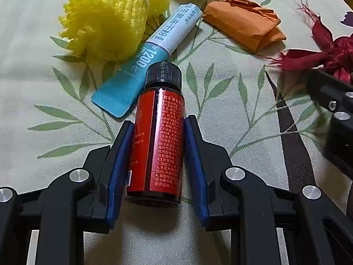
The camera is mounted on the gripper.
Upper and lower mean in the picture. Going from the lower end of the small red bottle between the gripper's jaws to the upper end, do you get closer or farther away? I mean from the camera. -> Farther away.
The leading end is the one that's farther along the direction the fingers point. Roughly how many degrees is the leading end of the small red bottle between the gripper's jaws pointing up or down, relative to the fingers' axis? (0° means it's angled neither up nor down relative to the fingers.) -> 32 degrees up.
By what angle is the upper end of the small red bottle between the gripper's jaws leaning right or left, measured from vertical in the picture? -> 7 degrees right.
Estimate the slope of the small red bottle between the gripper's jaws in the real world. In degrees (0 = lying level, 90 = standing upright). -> 2 degrees.
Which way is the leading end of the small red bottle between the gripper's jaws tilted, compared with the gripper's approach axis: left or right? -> Right.
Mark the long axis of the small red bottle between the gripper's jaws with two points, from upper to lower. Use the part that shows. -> (168, 62) and (149, 205)
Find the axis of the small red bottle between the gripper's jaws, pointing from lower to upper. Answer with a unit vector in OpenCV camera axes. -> x=0.08, y=-0.89, z=0.46
